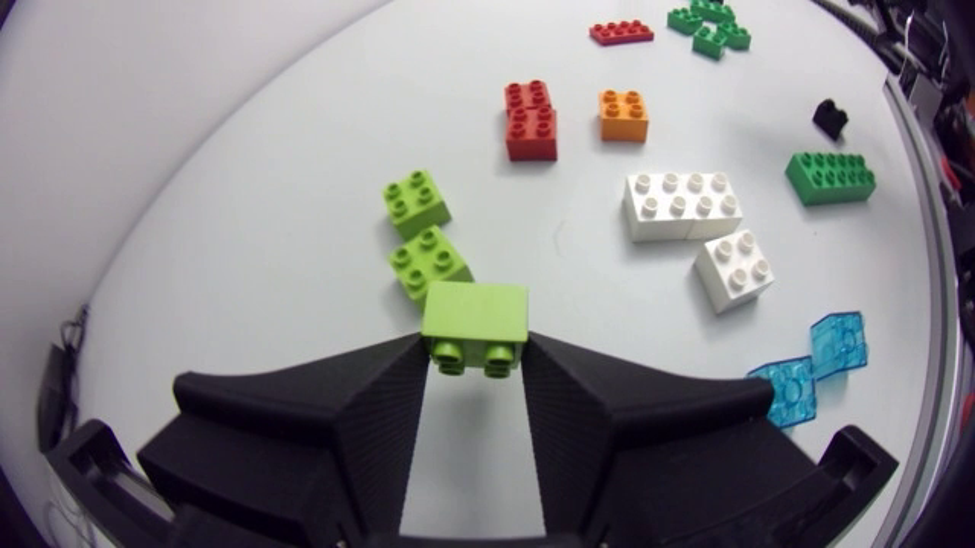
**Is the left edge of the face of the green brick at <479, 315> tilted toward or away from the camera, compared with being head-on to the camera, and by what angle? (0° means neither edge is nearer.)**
1° away

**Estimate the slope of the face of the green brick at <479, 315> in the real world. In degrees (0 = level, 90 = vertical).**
11°

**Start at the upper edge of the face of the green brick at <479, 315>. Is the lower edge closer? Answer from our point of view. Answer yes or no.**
yes

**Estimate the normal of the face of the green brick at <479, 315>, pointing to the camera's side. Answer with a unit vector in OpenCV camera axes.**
(0.00, -0.47, -0.88)

